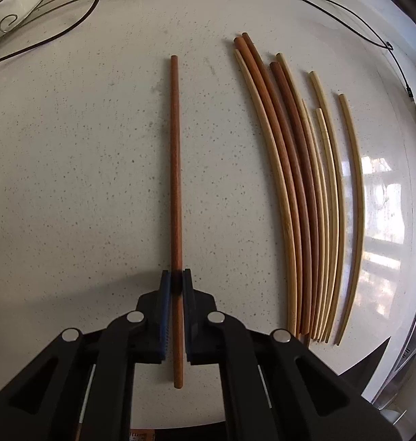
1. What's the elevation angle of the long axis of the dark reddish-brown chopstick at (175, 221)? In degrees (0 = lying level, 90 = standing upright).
1°
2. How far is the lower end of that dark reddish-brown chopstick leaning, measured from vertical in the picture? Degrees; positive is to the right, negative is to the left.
1
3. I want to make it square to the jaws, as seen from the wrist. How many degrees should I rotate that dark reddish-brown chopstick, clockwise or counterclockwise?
Turn it 1° clockwise
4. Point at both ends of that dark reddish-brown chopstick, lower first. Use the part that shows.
(178, 388) and (174, 55)
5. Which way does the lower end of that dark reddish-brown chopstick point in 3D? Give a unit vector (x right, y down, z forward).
(0.00, 1.00, 0.06)
